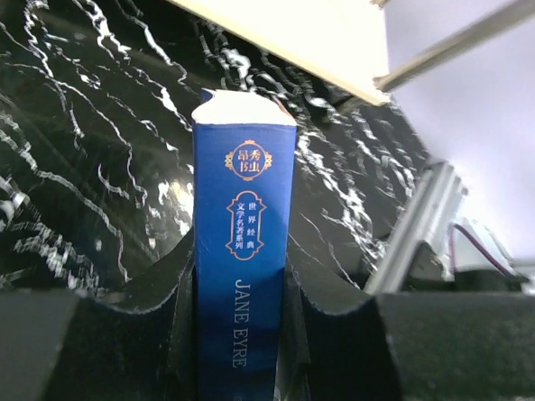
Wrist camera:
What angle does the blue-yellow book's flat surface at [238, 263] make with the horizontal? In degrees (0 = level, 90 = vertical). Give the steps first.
Normal (right, down, forward): x=0.18, y=0.34, z=-0.93
Up: x=0.59, y=-0.21, z=-0.78
Result: 41 degrees
